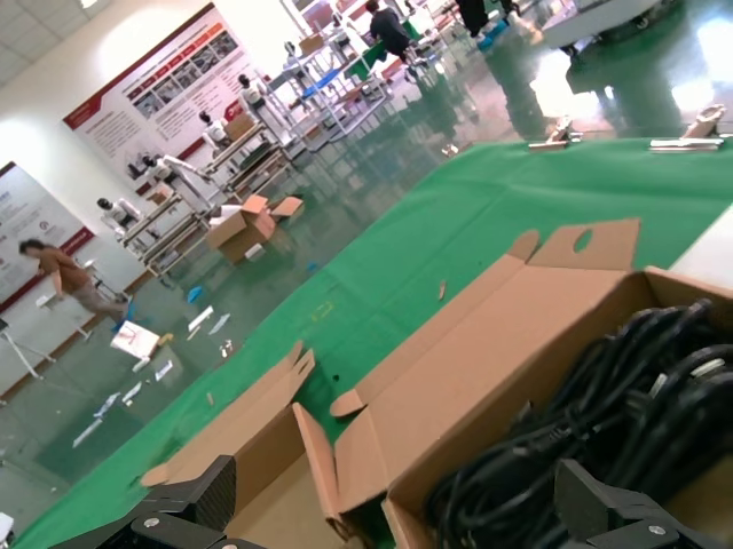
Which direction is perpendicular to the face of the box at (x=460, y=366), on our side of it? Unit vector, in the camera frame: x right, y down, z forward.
(-0.66, -0.74, -0.10)

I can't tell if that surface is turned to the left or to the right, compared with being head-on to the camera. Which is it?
To the left.

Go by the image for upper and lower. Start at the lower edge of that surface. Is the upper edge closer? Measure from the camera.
No.

